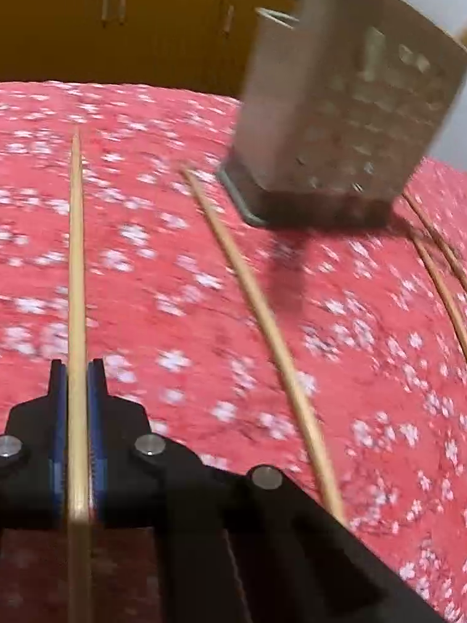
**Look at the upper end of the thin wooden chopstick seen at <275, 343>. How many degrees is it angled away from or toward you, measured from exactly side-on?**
away by 26 degrees

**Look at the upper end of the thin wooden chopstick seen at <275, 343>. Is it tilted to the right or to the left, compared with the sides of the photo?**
left

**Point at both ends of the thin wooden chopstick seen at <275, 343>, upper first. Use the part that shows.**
<183, 167> and <339, 527>

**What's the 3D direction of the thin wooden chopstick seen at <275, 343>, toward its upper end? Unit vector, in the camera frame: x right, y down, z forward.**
(-0.37, -0.81, 0.45)

